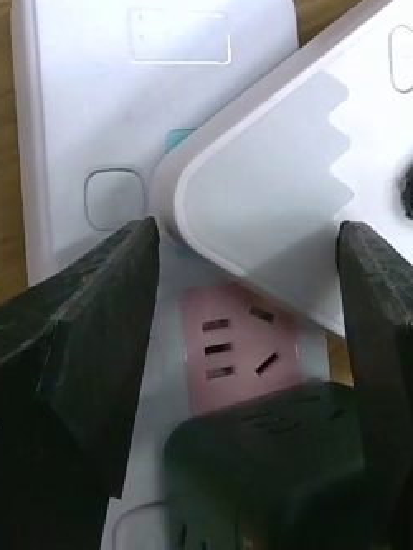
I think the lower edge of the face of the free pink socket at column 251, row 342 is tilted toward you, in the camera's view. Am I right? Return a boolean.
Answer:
false
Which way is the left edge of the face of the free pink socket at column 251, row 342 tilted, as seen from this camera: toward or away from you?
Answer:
toward
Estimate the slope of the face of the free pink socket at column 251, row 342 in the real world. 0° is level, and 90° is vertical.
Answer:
7 degrees
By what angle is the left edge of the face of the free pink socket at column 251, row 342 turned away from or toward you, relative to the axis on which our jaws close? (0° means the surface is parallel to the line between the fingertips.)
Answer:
toward by 24 degrees
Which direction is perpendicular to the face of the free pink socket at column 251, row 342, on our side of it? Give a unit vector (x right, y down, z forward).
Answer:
[0.32, 0.07, -0.95]
